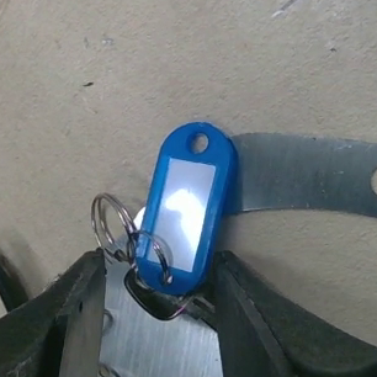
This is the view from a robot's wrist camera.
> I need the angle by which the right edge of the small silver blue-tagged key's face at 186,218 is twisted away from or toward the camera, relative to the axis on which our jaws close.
Toward the camera by 21 degrees
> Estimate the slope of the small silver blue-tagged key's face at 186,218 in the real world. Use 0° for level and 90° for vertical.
12 degrees
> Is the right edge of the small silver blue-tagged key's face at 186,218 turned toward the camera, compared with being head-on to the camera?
Yes
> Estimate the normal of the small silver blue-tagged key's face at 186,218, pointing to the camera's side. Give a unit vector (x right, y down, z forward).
[-0.31, -0.03, -0.95]
